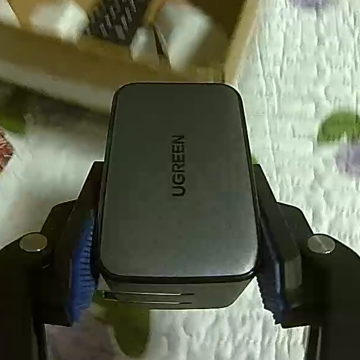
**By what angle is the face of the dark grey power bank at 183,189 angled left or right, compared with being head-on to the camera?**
Left by 1 deg

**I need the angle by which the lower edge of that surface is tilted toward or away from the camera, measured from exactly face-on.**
Toward by 27 deg

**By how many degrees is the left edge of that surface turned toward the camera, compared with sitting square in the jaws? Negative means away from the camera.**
-2

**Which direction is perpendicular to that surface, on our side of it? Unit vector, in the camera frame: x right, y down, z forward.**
x=-0.02, y=-0.47, z=-0.88

